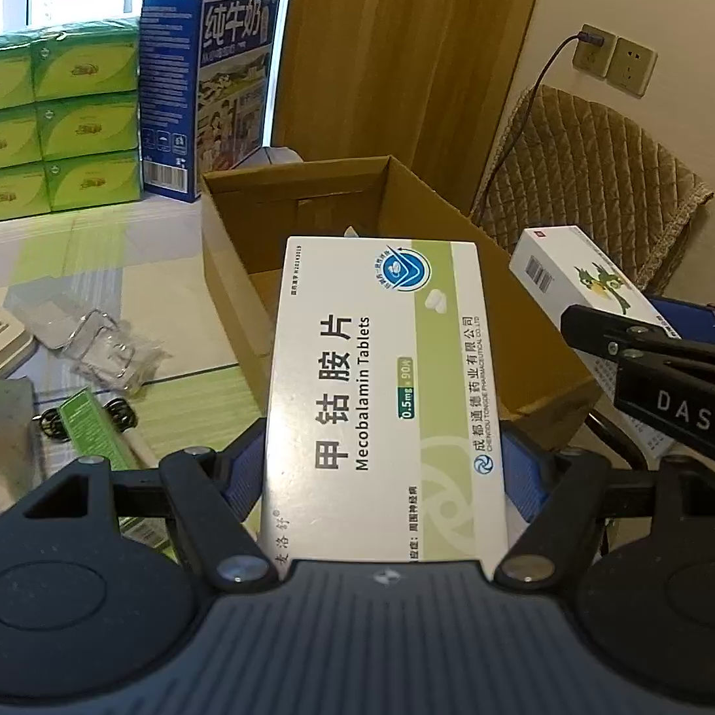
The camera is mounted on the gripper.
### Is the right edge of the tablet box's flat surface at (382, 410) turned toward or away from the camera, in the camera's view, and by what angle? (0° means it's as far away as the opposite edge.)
4 degrees away

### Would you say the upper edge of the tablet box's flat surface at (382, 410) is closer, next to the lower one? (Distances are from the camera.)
no

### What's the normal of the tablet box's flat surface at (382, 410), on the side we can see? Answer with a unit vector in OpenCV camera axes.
[0.03, -0.43, -0.90]

